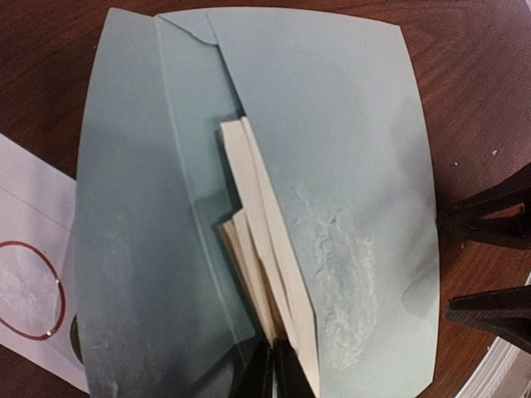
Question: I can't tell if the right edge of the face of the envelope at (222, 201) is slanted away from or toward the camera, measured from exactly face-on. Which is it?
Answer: away from the camera

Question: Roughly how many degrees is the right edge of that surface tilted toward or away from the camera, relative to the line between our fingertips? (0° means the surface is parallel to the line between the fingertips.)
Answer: away from the camera by 23°

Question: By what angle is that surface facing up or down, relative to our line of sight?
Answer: down by 2°

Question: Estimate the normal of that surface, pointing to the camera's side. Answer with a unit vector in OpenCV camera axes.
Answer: [0.35, 0.04, -0.94]

